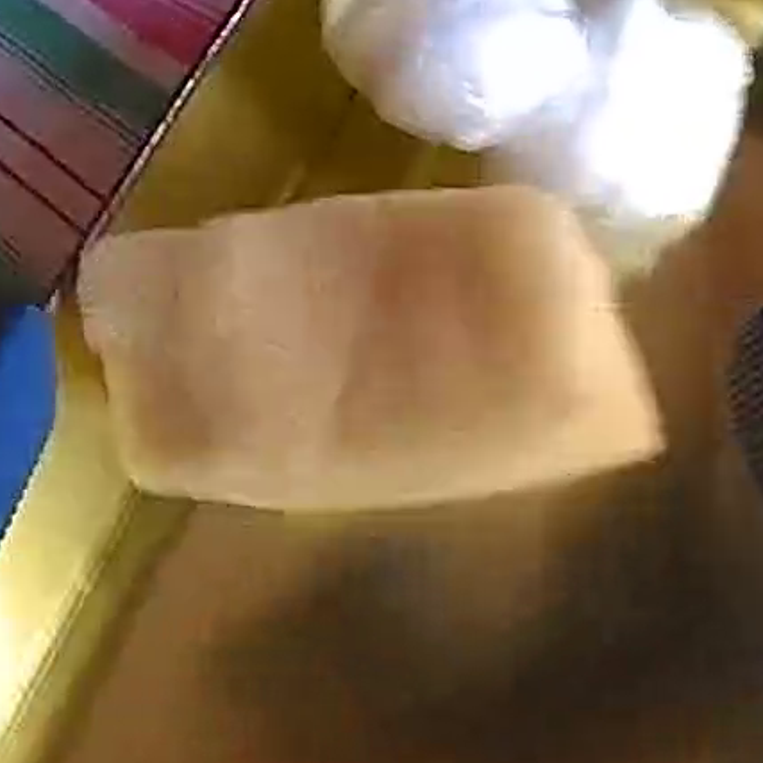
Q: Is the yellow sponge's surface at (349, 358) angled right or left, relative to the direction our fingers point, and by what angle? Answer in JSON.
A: {"direction": "left", "degrees": 7}
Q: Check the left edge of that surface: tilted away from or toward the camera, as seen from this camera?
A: Away
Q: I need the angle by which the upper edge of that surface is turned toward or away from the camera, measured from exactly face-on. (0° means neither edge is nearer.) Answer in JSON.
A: {"direction": "toward", "degrees": 3}
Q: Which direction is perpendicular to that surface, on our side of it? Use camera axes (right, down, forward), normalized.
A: x=-0.11, y=0.07, z=-0.99
